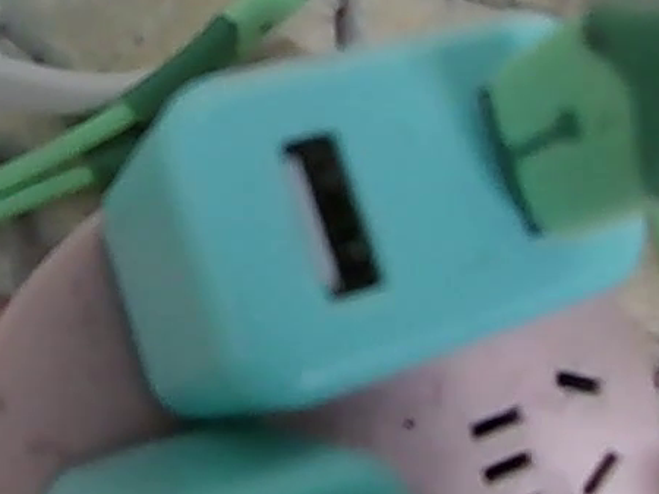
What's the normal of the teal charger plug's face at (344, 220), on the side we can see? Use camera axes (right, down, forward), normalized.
x=0.15, y=-0.05, z=-0.99
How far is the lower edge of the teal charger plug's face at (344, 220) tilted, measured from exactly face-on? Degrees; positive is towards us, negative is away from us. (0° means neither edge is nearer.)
5
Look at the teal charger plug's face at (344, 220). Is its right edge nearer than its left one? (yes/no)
no
